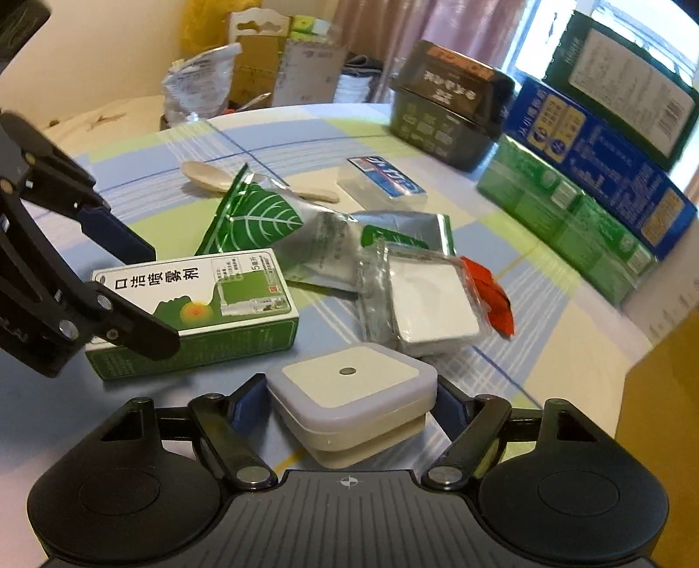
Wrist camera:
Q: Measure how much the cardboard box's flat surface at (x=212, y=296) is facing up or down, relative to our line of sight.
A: Up by 38°
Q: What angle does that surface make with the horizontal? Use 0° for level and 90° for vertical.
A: 4°
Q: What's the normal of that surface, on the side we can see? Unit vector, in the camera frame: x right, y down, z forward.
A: (0.26, -0.64, -0.73)
